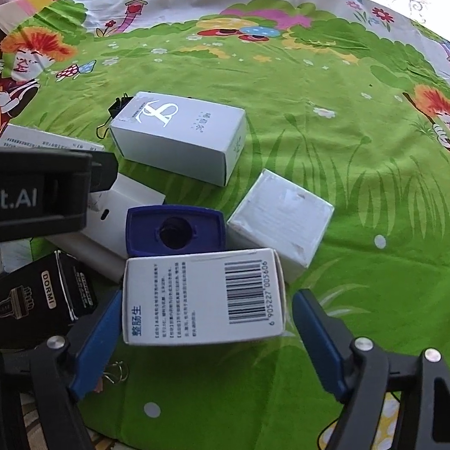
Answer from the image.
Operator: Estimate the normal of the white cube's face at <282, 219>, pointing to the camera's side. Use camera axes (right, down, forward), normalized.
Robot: [0.01, -0.39, -0.92]
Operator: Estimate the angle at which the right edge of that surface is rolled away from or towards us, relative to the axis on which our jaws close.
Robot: towards by 2 degrees
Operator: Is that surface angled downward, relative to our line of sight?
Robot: no
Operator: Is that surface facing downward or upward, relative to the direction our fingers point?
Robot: up
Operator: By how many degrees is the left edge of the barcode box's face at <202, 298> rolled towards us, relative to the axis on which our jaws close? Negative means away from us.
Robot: -4
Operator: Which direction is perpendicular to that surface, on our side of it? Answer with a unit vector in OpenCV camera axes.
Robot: [-0.01, -0.40, -0.92]
